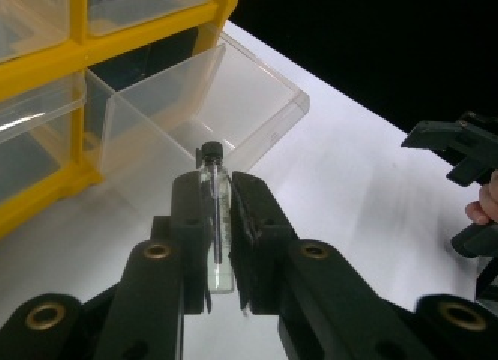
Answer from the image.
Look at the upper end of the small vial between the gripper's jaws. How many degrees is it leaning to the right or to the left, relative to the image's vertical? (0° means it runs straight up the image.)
to the left by 4°
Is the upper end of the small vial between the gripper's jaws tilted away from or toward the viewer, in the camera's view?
away from the viewer
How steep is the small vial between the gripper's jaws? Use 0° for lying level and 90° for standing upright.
9°
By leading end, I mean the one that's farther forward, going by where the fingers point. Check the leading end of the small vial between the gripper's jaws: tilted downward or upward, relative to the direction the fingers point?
upward
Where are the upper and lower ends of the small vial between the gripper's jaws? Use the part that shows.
column 211, row 142 and column 223, row 293
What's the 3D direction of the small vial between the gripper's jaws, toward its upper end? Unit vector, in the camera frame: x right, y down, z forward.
[-0.11, -0.89, 0.45]
